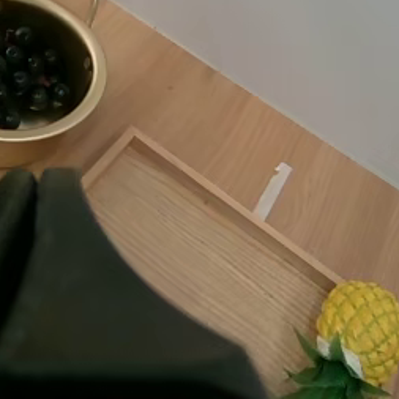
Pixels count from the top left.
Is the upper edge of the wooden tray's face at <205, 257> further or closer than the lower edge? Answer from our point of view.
further
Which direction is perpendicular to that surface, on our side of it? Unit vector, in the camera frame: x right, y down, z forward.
x=0.35, y=-0.51, z=-0.79
